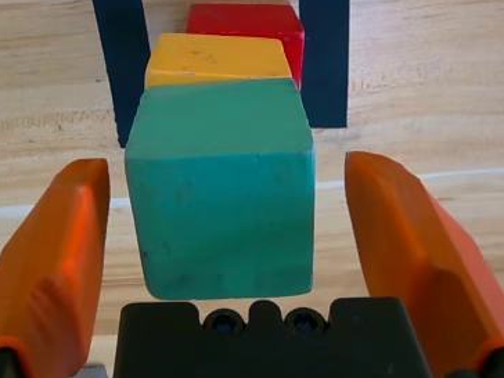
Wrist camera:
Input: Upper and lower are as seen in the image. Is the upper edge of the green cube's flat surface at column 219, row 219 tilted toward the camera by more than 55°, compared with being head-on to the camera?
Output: No.
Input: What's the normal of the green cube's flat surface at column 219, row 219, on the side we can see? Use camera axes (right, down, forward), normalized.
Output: (0.06, 0.46, -0.89)
